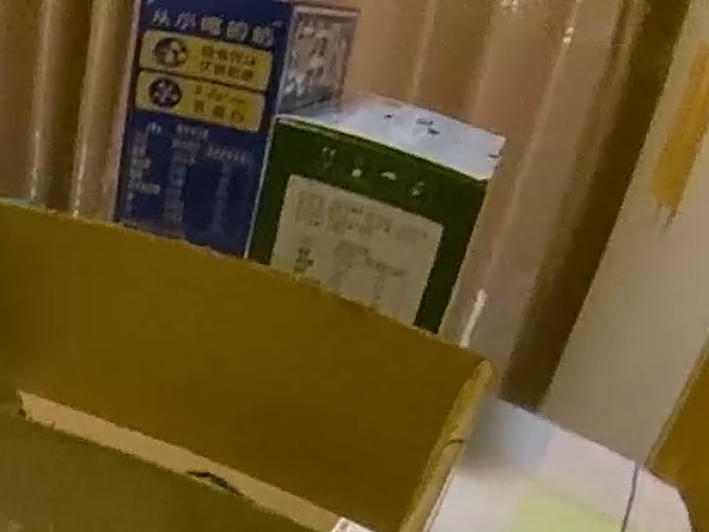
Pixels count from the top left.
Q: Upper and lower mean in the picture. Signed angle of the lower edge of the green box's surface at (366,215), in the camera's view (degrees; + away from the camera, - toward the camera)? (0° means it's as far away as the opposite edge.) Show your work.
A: Normal (right, down, forward): [-0.21, 0.23, -0.95]
Result: 10
